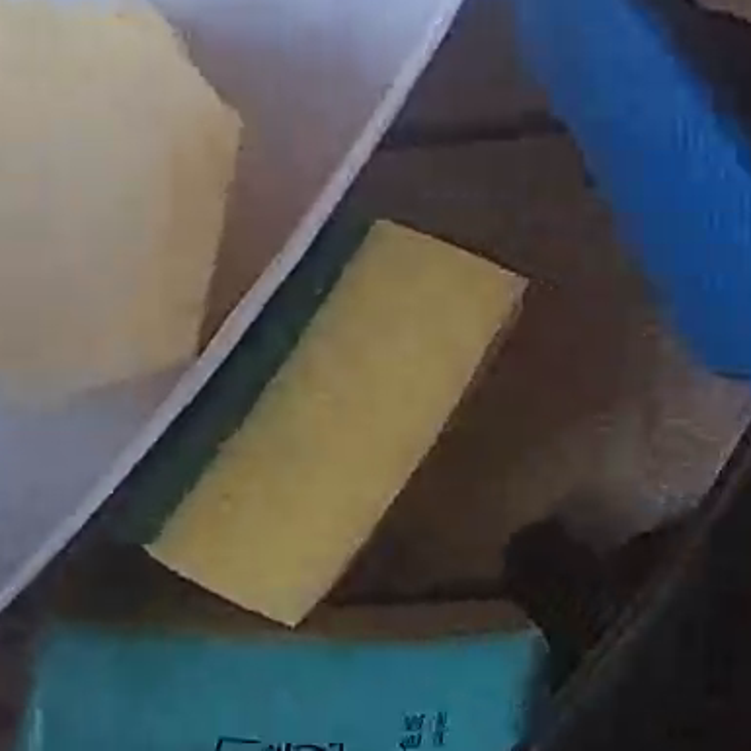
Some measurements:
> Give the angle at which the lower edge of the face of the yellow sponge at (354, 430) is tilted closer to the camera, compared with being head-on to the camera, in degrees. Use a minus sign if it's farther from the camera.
-3
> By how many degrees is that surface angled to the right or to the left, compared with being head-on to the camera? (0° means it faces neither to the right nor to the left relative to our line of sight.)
1 degree left
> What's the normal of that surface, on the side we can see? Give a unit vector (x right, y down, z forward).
[0.00, 0.00, -1.00]
